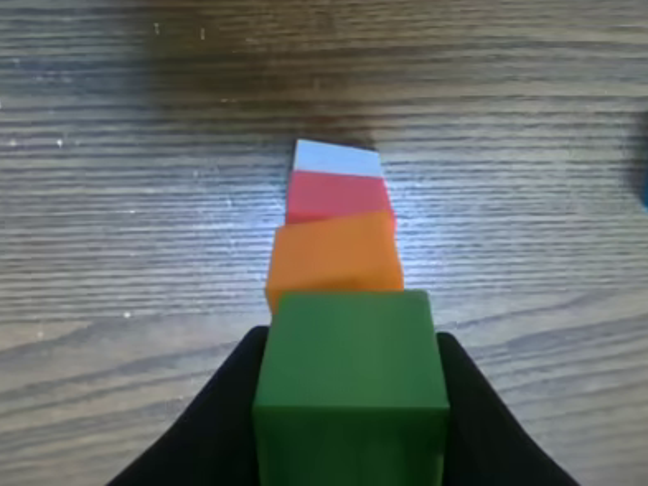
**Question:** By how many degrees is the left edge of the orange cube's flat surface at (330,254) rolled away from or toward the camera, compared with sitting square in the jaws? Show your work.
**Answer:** Normal (right, down, forward): [-0.09, -0.77, -0.63]
Line between the fingertips: [1.00, 0.03, -0.05]
Result: Away from the camera by 5 deg.

